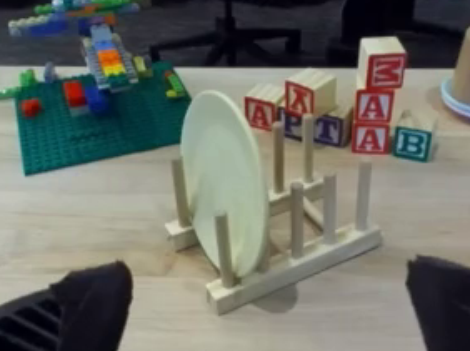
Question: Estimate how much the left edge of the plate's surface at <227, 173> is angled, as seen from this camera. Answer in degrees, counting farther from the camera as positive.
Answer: 63

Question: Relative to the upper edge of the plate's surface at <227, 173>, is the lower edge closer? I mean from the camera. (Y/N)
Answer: N

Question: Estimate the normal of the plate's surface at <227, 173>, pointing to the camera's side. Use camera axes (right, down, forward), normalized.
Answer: x=-0.87, y=0.17, z=-0.46

